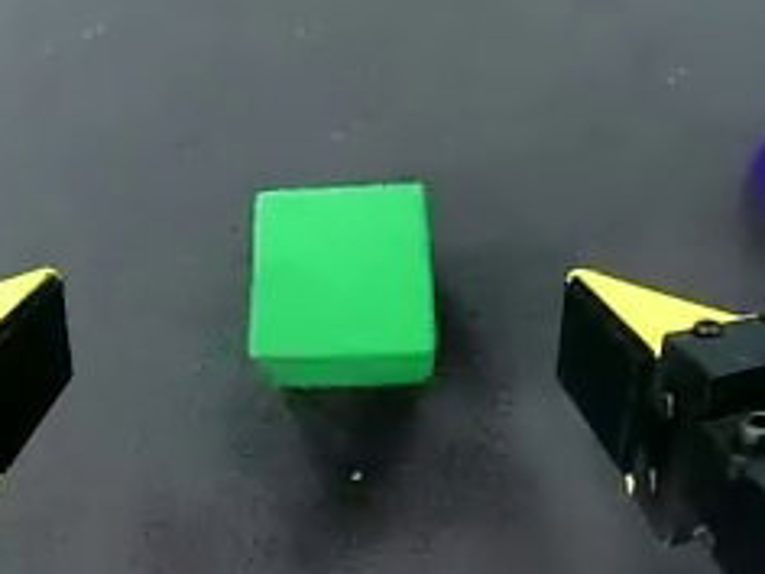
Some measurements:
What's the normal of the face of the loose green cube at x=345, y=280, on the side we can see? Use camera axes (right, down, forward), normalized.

(-0.04, -0.30, -0.95)

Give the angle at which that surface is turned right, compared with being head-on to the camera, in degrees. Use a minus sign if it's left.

-5

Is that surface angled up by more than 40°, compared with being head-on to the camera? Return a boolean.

false

